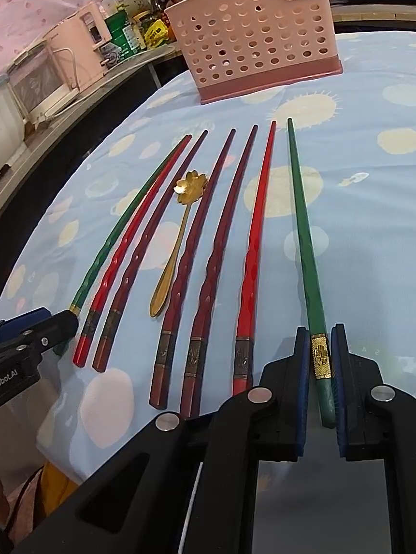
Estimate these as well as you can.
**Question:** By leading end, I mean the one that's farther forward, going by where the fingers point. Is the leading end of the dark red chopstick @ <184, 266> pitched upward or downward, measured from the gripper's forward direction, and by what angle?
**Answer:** upward by 40°

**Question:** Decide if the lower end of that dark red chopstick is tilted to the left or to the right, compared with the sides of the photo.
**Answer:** to the left

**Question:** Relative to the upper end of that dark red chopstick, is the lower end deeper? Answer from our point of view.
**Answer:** no

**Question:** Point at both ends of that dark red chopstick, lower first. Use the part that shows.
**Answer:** <156, 408> and <233, 129>

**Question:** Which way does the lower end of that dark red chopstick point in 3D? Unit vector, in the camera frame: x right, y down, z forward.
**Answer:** [-0.19, 0.84, -0.50]

